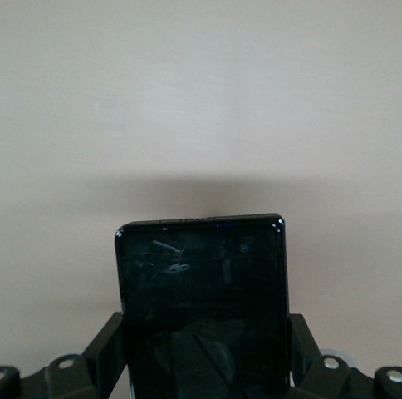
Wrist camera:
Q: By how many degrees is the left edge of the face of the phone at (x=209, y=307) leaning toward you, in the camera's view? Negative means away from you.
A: -4
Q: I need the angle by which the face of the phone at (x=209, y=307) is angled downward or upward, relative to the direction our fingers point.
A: 1 degree downward
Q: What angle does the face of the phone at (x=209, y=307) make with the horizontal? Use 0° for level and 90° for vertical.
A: 6 degrees
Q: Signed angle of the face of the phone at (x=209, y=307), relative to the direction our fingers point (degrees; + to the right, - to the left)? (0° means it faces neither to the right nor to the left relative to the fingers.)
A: -1
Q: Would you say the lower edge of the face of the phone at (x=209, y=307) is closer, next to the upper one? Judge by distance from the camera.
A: No
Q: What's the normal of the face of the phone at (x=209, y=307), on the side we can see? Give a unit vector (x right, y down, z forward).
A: [-0.10, 0.09, -0.99]
